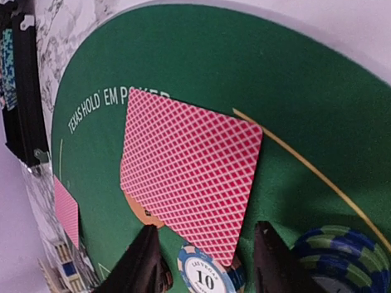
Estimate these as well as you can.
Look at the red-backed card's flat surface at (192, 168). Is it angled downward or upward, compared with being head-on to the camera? down
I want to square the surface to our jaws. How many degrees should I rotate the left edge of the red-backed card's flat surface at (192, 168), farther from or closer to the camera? turn it 44° closer to the camera
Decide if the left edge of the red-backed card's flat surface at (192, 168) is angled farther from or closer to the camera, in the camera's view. farther
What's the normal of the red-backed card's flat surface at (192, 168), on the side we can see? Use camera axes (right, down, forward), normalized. (-0.72, 0.13, -0.69)
